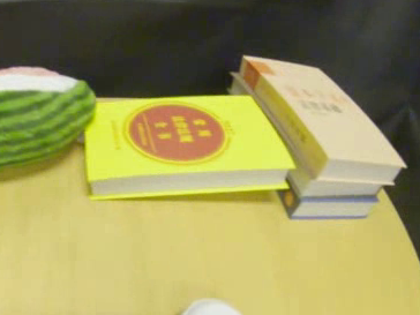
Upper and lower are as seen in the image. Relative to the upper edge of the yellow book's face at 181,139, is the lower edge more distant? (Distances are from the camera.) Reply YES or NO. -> NO
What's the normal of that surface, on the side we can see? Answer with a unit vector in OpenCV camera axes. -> x=0.12, y=-0.73, z=-0.67
